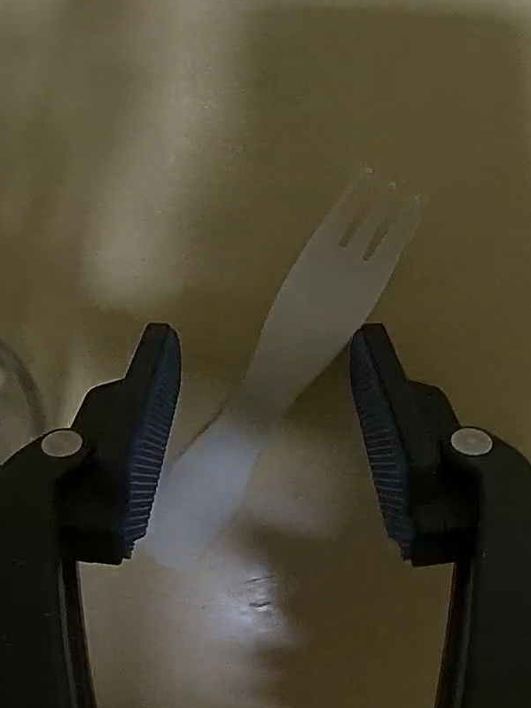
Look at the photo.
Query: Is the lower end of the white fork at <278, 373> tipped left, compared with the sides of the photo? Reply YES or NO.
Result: YES
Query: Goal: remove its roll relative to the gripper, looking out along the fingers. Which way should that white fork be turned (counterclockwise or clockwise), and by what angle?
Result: turn it counterclockwise by 33 degrees
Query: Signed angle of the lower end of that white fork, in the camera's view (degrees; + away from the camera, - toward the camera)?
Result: 6
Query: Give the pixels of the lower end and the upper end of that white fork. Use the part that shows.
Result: <157, 559> and <390, 178>
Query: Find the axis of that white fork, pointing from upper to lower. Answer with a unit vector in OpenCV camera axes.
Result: (-0.51, 0.86, 0.07)
